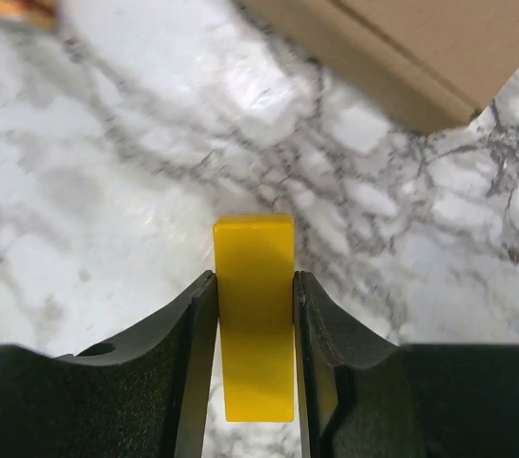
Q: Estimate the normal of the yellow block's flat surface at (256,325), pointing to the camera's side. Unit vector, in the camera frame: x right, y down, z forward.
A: x=-0.06, y=0.27, z=-0.96
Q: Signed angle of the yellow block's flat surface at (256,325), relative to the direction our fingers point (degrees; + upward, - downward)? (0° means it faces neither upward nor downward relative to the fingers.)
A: 34
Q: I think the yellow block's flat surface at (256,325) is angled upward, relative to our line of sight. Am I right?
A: No.
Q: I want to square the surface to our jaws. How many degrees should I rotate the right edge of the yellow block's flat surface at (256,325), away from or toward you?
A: Turn it 1° away from me.
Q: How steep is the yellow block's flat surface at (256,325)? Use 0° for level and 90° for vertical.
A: 2°.
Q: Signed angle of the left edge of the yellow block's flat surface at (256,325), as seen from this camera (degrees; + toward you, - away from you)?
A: -4
